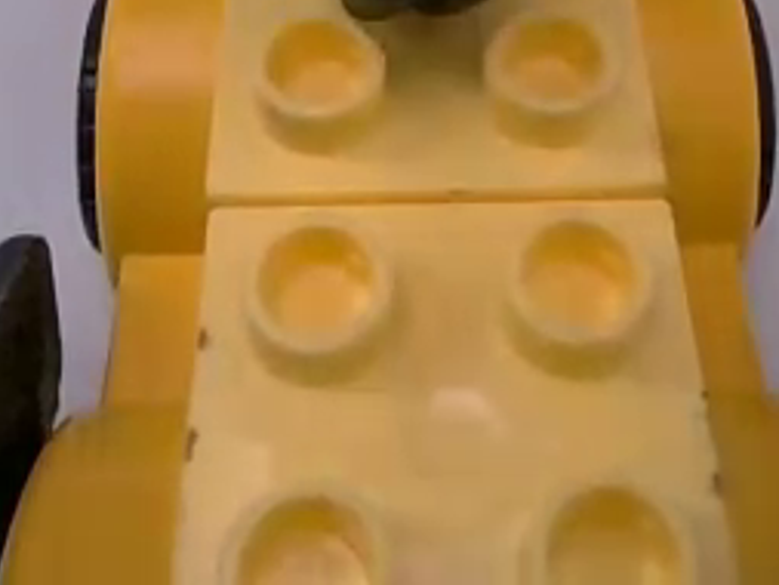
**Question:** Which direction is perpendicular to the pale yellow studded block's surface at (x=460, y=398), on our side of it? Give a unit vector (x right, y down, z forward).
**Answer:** [-0.03, -0.40, -0.91]

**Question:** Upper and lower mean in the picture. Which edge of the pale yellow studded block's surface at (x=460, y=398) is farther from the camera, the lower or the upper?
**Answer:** Upper.

